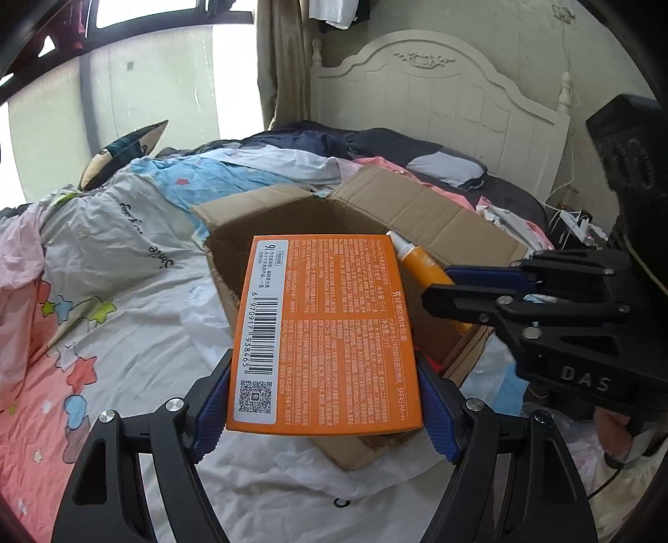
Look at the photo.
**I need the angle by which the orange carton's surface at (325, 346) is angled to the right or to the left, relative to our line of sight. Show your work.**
Normal (right, down, forward): [0.04, -0.60, -0.80]
Result: 1 deg right

